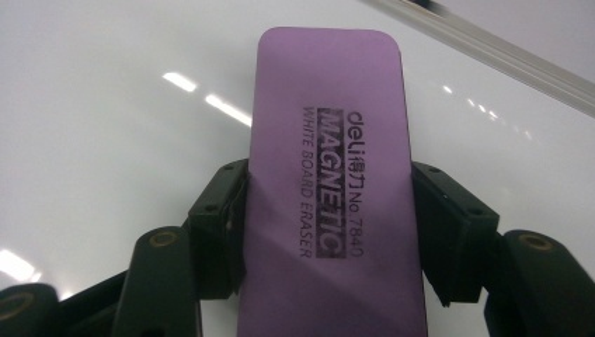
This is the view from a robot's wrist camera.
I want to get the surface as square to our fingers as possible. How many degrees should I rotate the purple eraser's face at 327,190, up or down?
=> Turn it down by 33°.
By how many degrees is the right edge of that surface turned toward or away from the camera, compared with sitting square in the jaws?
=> Toward by 1°.
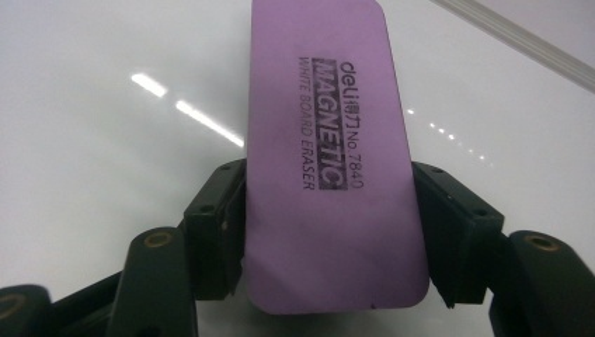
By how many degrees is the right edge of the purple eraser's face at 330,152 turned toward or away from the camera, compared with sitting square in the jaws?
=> Away by 6°.
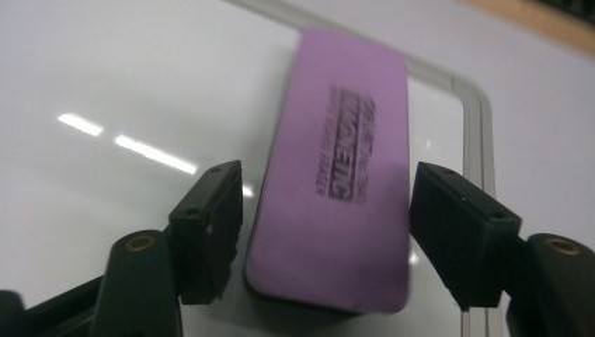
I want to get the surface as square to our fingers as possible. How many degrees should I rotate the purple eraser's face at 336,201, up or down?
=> Turn it down by 44°.
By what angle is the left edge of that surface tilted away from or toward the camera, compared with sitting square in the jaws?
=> Toward by 11°.
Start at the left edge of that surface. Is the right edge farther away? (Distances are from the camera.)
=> Yep.
